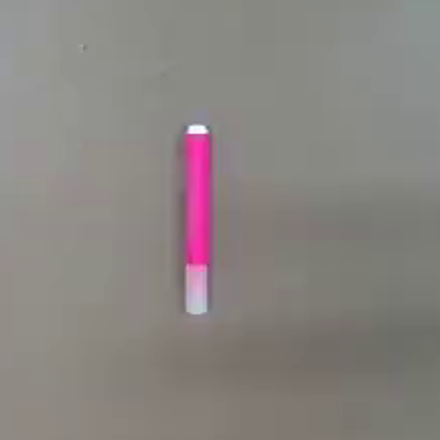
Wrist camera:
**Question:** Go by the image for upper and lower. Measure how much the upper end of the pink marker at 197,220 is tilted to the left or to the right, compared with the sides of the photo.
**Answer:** 0 degrees

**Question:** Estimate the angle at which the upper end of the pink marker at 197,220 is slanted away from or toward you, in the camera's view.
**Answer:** 6 degrees toward

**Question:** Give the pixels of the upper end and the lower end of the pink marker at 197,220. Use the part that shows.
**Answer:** 197,124 and 196,313

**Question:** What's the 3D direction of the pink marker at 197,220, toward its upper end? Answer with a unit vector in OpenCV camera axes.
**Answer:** [0.00, -0.99, -0.10]

